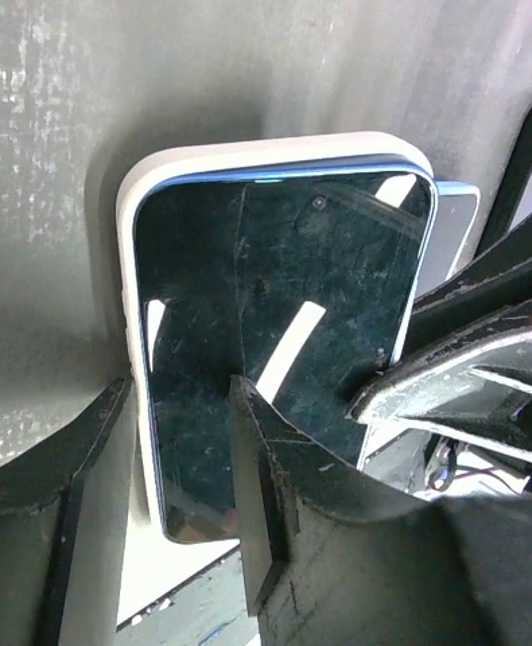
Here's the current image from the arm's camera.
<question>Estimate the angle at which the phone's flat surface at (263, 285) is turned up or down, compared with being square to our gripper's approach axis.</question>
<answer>14° up</answer>
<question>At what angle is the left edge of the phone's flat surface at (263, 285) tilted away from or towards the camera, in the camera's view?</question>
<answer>22° towards</answer>
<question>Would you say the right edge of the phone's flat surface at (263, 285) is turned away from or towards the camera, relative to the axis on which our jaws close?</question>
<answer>Away</answer>
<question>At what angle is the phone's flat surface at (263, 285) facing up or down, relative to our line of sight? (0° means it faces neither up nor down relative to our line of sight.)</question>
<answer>33° down</answer>
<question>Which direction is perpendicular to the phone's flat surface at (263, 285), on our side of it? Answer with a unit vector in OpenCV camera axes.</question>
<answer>x=0.32, y=0.58, z=-0.75</answer>
